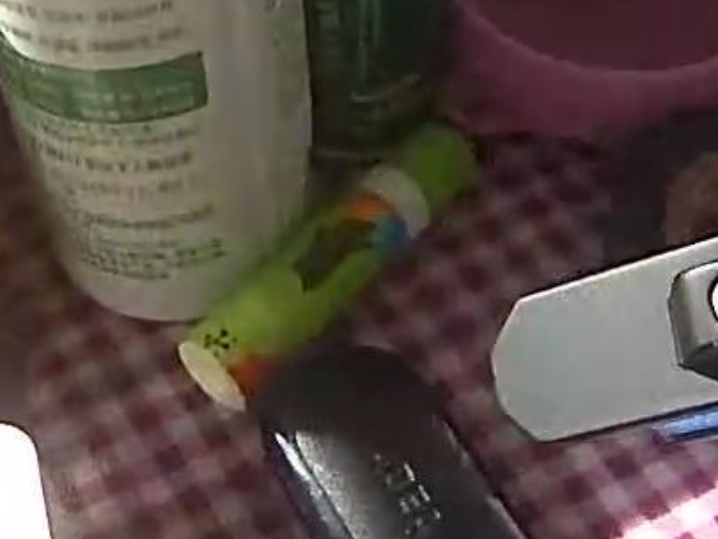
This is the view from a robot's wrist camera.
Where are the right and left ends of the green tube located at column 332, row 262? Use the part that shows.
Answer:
column 468, row 142 and column 197, row 383
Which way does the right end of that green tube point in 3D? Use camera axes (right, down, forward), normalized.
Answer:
x=0.67, y=-0.60, z=0.44
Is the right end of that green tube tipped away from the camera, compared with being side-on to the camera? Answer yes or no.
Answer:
Yes.
